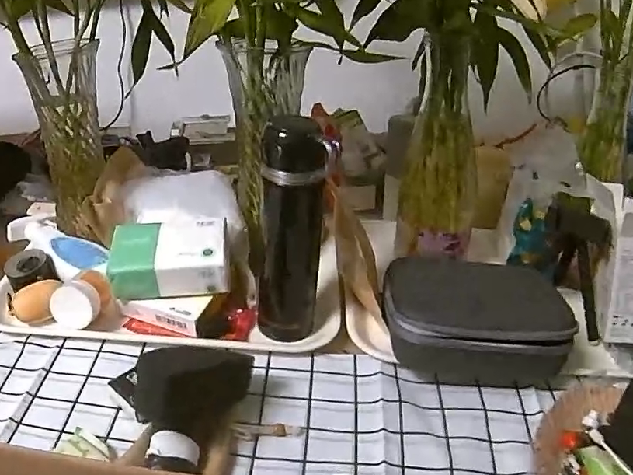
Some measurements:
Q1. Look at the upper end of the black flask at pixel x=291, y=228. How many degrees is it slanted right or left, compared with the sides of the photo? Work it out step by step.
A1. Ends: upper x=295, y=115; lower x=283, y=341
Result: 3 degrees right

